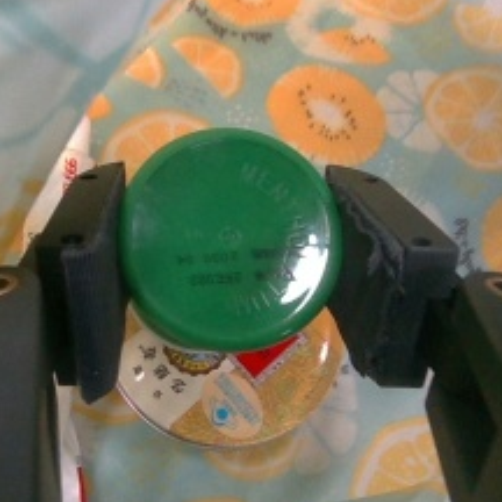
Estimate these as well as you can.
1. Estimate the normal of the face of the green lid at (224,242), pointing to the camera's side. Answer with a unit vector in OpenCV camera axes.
(0.17, -0.20, -0.97)
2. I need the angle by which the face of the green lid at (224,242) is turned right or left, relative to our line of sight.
Right by 7°.
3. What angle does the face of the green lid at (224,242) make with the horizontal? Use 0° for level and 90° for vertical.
11°.
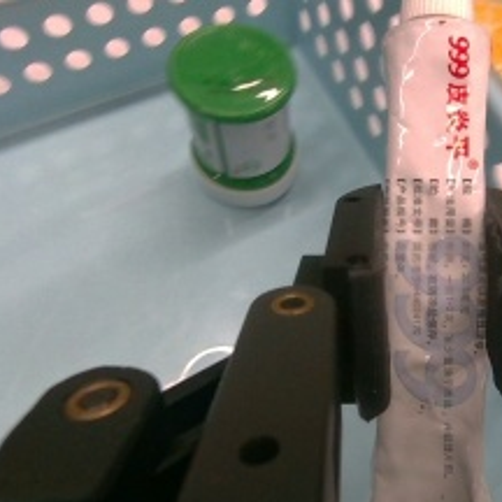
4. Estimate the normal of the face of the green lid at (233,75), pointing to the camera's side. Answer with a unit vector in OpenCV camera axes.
(-0.09, -0.38, -0.92)
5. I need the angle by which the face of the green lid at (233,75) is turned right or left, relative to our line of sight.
Left by 7°.
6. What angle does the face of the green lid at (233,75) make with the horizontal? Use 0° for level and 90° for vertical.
2°.
